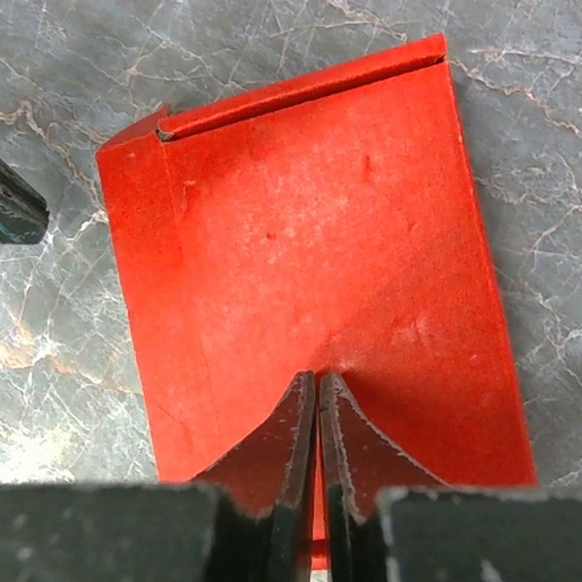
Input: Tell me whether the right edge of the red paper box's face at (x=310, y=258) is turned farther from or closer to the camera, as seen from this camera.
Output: Closer to the camera
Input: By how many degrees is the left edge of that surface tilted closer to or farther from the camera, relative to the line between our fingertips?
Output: 12° farther from the camera
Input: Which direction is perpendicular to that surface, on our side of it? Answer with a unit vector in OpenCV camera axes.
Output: x=-0.27, y=0.01, z=-0.96
